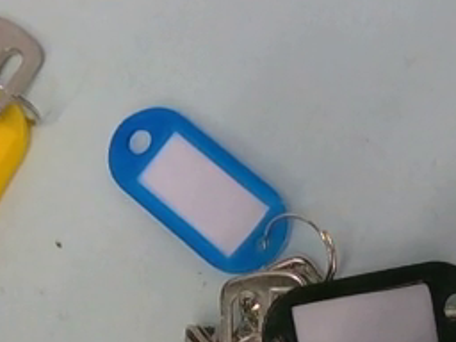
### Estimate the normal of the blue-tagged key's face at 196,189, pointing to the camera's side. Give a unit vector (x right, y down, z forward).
[-0.29, -0.32, -0.90]

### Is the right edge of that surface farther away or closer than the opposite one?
closer

